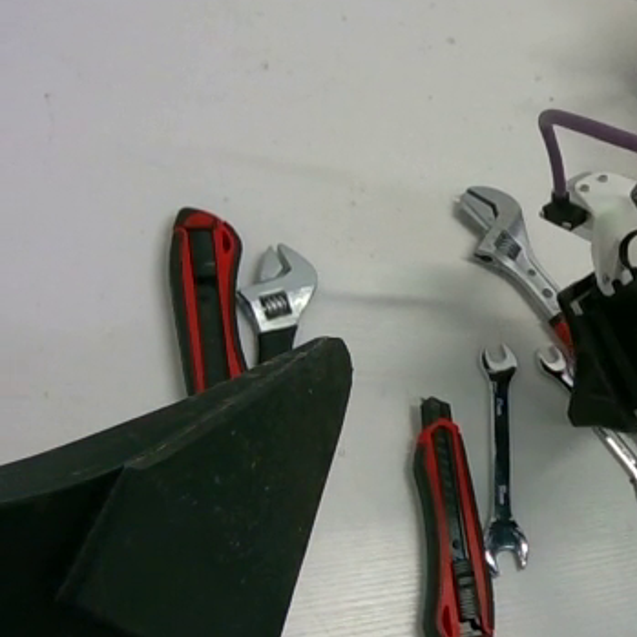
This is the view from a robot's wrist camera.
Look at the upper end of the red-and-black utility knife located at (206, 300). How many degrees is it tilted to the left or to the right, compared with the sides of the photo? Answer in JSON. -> {"direction": "left", "degrees": 3}
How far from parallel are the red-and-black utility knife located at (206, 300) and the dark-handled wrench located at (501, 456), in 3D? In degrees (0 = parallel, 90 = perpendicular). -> 13°
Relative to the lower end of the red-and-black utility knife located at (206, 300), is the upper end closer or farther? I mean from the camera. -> Farther
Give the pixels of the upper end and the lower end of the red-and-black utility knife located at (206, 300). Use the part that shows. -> (202, 208) and (210, 391)
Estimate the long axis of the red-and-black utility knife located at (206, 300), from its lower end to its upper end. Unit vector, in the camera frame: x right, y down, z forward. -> (-0.11, -0.91, 0.41)
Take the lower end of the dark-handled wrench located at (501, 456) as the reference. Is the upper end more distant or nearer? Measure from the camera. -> More distant
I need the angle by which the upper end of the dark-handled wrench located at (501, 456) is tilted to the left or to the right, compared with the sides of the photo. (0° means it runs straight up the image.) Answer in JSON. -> {"direction": "left", "degrees": 1}
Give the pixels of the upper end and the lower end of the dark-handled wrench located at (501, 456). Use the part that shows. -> (499, 345) and (504, 575)
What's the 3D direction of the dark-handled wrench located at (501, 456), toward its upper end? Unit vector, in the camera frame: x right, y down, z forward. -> (0.10, -0.88, 0.47)
